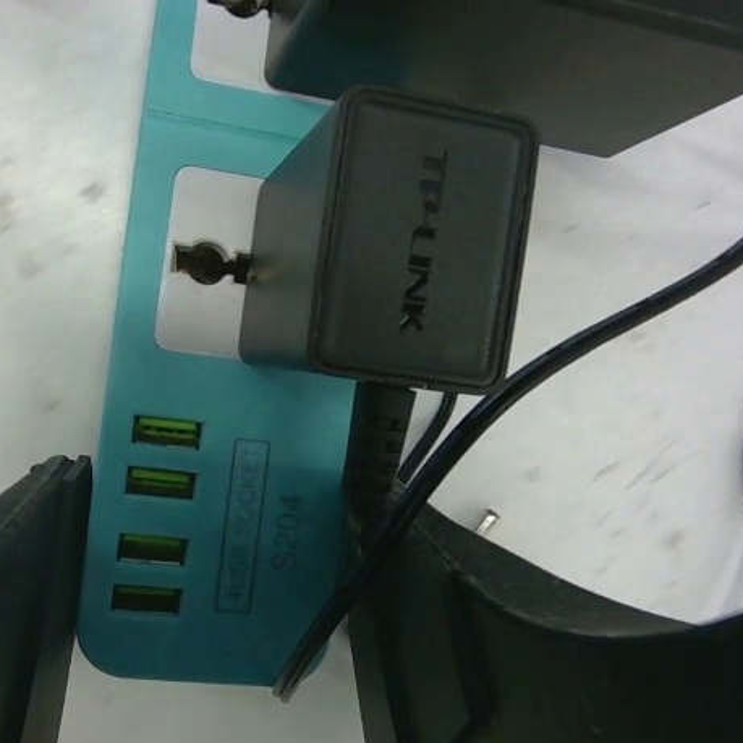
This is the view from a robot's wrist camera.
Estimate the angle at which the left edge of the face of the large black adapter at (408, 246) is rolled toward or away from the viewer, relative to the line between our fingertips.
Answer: 4 degrees toward the viewer.
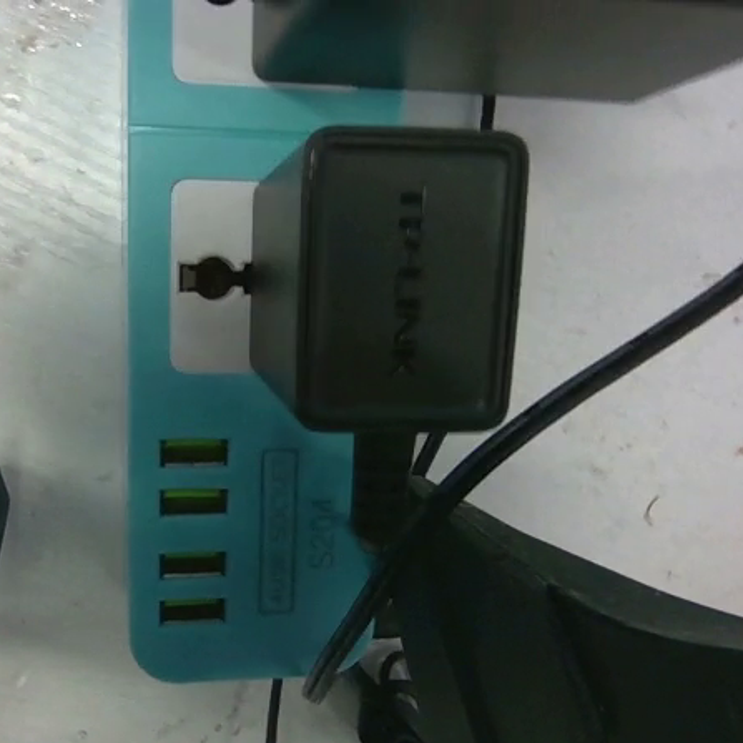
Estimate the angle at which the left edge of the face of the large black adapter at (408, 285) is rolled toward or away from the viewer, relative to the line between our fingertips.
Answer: 3 degrees toward the viewer.
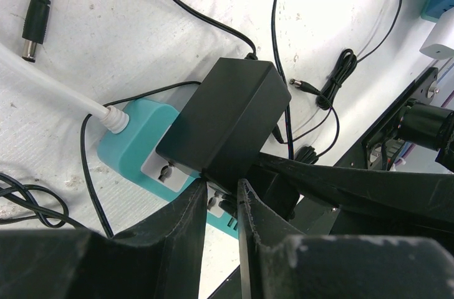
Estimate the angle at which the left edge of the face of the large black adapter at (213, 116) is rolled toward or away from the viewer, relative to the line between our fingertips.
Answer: 22 degrees away from the viewer.
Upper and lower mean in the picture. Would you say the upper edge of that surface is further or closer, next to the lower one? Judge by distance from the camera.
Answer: Further.
